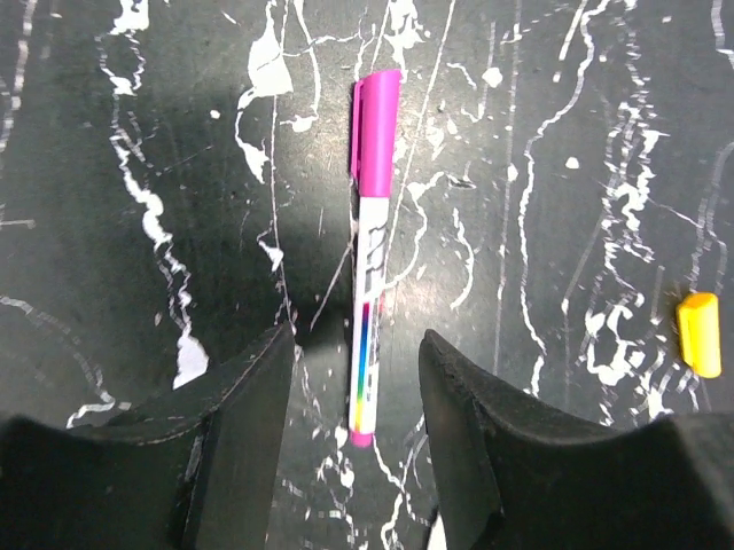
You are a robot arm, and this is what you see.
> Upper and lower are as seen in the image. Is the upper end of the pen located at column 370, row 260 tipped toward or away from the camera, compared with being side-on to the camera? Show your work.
Ends: upper column 377, row 69; lower column 363, row 446
Axis, lower to upper (right, down, forward): x=0.03, y=-0.96, z=-0.26
Result: toward the camera
